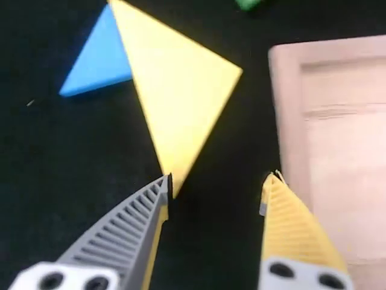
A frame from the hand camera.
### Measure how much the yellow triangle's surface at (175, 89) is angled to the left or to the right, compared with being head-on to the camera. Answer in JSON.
{"direction": "right", "degrees": 1}

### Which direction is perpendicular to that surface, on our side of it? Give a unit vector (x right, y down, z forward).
[0.08, 0.00, -1.00]

